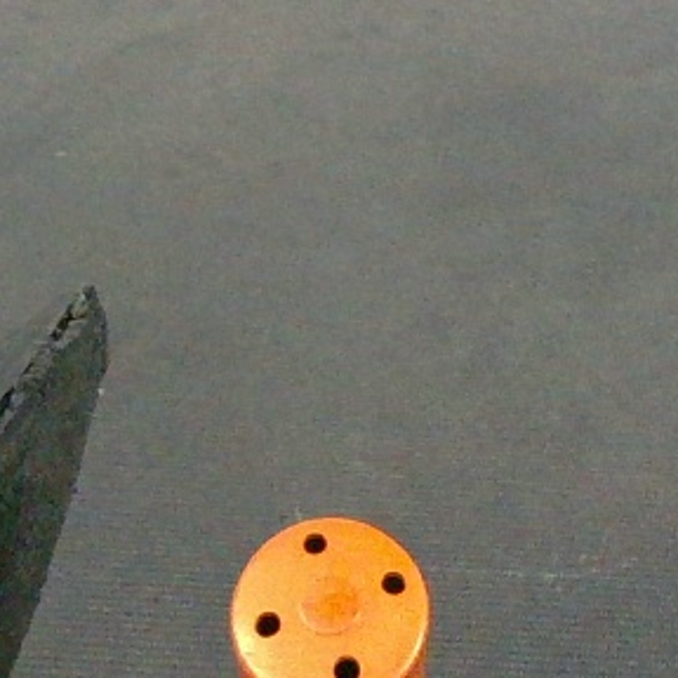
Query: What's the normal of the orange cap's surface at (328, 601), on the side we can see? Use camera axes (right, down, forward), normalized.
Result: x=0.00, y=-0.70, z=-0.71
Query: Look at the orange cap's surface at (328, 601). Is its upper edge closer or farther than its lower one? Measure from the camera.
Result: Farther
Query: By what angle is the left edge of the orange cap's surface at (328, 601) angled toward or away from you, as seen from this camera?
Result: 0 degrees
